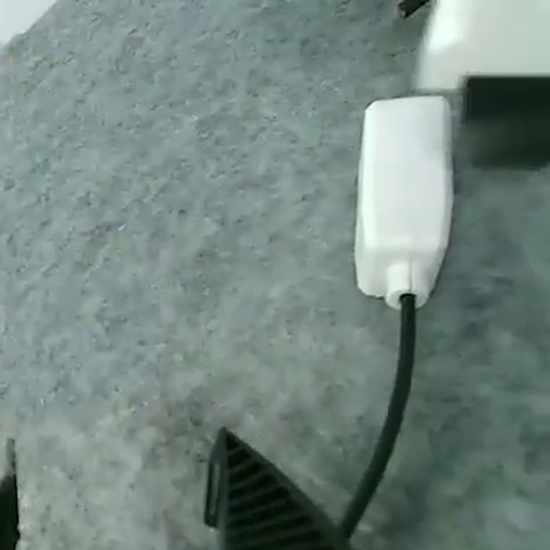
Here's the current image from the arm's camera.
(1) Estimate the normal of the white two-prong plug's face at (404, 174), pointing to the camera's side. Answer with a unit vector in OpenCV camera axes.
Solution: x=-0.16, y=-0.53, z=-0.83
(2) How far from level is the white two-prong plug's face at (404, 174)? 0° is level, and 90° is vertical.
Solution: 8°.
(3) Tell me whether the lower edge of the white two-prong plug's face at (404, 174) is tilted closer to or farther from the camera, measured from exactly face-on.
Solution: Closer.
